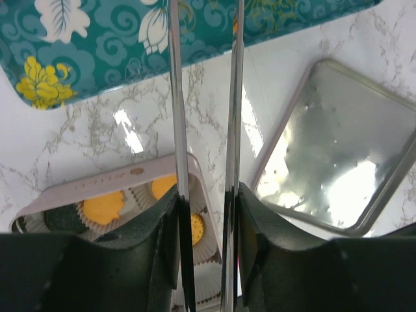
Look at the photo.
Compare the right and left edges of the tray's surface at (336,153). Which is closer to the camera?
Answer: left
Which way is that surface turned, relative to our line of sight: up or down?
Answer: down
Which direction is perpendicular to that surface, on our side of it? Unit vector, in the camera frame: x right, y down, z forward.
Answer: [0.13, 0.29, -0.95]
